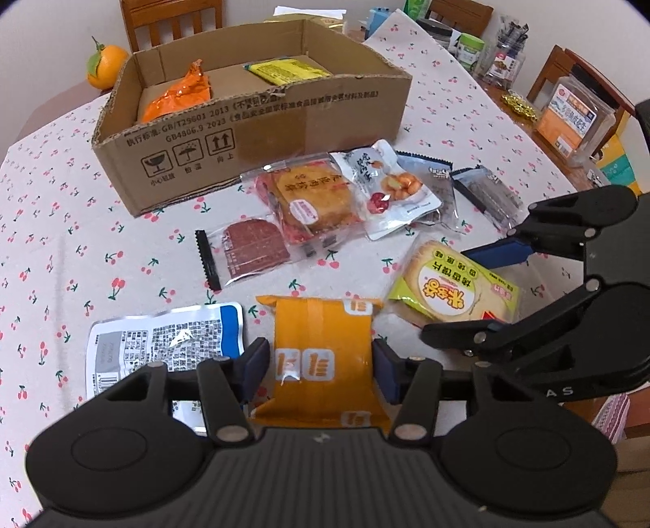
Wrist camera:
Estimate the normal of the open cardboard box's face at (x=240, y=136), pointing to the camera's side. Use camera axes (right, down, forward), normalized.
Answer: x=0.42, y=0.80, z=-0.43
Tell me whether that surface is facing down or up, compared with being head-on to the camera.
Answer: Down.
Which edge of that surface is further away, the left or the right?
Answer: The right edge.
